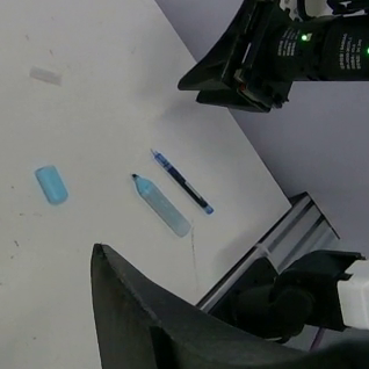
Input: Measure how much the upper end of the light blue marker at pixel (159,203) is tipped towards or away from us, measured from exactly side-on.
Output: Towards by 17 deg.
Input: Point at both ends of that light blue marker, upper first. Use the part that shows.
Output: (132,174) and (187,233)
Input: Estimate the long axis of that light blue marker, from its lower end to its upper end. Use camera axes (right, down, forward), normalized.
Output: x=-0.63, y=-0.72, z=-0.30
